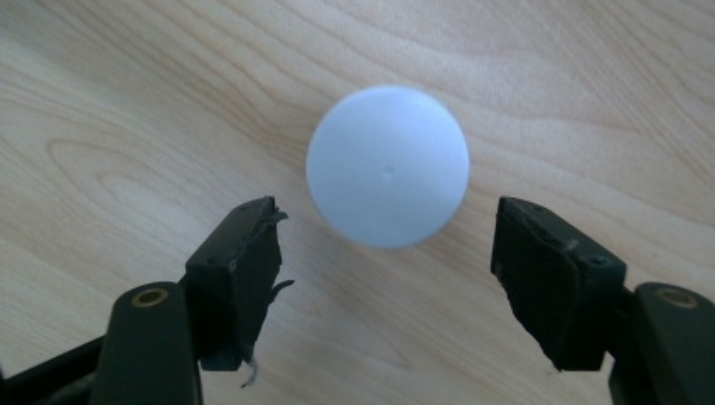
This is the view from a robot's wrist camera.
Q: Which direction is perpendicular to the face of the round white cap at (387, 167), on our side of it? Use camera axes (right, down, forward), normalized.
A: (0.01, 0.25, -0.97)
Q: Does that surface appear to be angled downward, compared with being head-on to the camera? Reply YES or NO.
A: YES
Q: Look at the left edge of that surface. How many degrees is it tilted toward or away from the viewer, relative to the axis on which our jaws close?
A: 0°.
